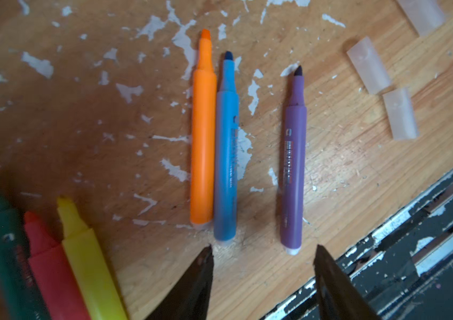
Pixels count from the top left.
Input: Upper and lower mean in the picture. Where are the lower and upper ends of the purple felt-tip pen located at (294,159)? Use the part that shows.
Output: (290,254) and (298,66)
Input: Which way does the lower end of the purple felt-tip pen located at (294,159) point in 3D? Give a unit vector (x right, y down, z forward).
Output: [-0.02, 1.00, 0.10]
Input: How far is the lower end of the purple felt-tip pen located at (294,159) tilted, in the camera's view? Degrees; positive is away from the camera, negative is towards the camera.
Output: 6
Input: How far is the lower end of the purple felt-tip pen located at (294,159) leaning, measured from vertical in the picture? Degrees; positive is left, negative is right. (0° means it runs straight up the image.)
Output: 2
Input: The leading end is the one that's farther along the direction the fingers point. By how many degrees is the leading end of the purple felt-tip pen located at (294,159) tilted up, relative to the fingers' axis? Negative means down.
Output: 67
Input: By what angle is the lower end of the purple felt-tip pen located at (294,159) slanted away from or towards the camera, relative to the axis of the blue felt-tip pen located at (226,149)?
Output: away from the camera by 1°
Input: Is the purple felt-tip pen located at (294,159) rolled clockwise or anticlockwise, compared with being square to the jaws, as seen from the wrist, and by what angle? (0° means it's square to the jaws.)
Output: clockwise by 2°
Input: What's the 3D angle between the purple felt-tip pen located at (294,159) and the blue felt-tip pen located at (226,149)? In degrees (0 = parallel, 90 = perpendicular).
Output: 1°
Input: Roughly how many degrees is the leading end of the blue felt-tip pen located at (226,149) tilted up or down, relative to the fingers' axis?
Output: up by 66°
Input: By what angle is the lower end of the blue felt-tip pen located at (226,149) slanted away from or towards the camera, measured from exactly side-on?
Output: away from the camera by 2°
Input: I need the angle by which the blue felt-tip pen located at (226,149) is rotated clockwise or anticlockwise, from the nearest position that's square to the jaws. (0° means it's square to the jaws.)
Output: clockwise by 2°
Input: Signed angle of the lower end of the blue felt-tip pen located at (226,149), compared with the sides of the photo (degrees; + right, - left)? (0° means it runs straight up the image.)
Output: -1
